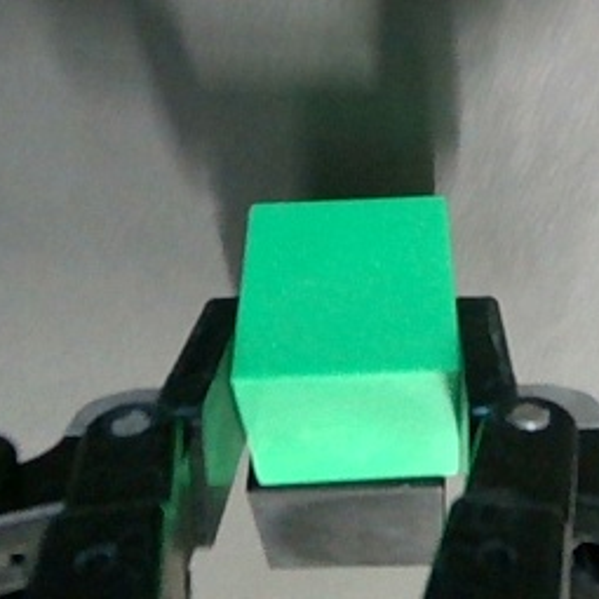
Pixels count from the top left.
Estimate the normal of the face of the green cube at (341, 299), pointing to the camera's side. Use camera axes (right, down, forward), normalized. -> (-0.15, -0.54, -0.83)
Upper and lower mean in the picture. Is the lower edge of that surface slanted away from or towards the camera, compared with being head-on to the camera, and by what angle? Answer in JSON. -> {"direction": "towards", "degrees": 33}
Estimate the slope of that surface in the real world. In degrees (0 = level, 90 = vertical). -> 84°
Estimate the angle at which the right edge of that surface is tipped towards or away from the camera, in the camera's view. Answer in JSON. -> {"direction": "towards", "degrees": 8}
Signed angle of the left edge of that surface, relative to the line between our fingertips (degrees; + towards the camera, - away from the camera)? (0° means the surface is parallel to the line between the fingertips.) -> -3
